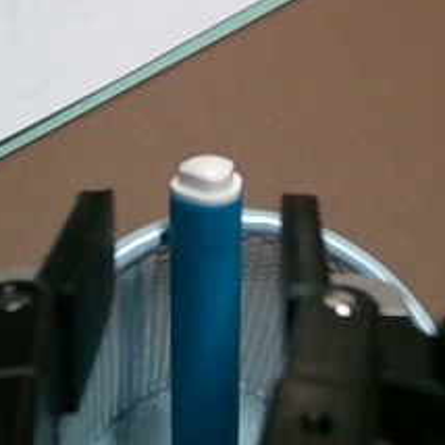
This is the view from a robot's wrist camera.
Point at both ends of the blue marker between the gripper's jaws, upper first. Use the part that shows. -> x=209, y=156 and x=204, y=444
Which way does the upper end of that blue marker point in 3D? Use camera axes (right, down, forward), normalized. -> [0.01, -0.95, -0.30]
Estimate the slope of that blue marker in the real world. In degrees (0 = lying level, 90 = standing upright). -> 47 degrees
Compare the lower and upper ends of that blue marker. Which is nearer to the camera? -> Upper
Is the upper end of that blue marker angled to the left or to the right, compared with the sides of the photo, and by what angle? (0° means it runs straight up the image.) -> 1 degree right
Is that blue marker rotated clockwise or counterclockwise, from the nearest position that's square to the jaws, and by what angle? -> 2 degrees CW
